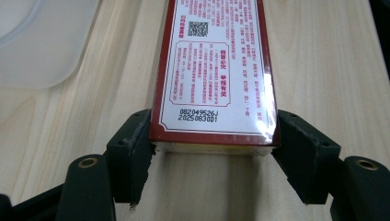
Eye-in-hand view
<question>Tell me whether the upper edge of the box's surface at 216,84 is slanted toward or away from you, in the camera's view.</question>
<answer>away</answer>
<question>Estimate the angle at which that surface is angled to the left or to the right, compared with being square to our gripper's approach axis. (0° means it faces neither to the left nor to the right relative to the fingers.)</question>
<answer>0°</answer>
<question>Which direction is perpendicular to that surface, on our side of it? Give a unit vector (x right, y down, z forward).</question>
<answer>[0.00, -0.34, -0.94]</answer>
